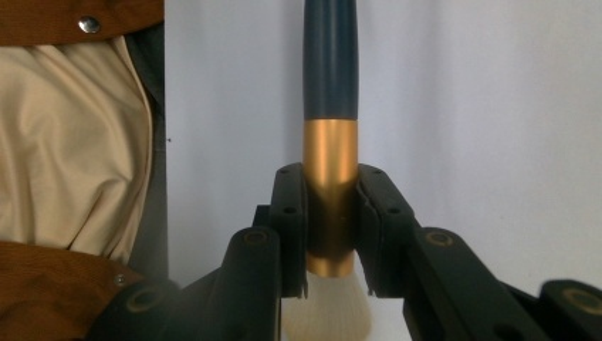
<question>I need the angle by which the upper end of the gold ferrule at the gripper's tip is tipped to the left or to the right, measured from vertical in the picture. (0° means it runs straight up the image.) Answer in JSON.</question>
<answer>{"direction": "right", "degrees": 2}</answer>
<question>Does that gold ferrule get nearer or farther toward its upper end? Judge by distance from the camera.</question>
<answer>Nearer</answer>
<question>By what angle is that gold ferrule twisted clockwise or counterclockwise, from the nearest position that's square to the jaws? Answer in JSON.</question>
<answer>{"direction": "CW", "degrees": 1}</answer>
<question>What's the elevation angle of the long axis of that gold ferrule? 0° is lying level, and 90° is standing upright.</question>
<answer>5°</answer>
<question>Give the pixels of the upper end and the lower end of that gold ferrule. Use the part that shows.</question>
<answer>(334, 119) and (329, 276)</answer>
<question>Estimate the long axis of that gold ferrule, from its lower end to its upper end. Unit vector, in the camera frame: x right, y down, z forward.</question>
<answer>[0.02, -1.00, -0.08]</answer>
